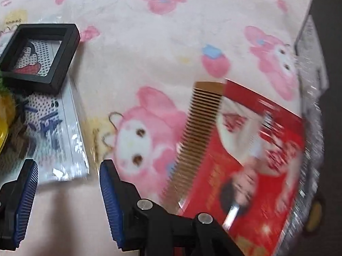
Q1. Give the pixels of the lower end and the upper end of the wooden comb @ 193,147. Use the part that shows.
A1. 167,211 and 210,80

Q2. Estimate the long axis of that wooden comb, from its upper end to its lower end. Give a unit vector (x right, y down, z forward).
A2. (-0.31, 0.86, -0.41)

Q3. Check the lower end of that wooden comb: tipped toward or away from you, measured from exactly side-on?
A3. Toward.

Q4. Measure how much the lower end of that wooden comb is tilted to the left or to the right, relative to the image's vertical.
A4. 18° left.

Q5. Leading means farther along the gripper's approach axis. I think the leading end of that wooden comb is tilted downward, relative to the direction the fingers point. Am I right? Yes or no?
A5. No.

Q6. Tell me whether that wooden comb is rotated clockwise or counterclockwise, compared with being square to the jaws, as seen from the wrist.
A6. CW.

